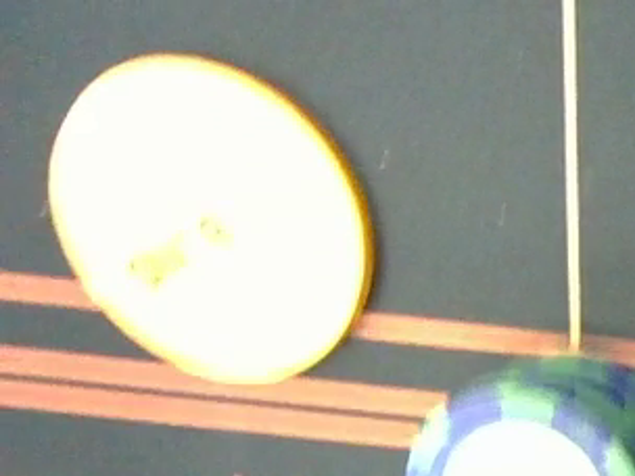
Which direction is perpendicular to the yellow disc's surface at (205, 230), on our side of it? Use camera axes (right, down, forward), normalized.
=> x=-0.52, y=0.15, z=-0.84
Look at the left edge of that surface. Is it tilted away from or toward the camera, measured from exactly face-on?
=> Away from the camera
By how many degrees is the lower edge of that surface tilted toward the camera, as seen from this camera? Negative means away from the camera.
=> -11
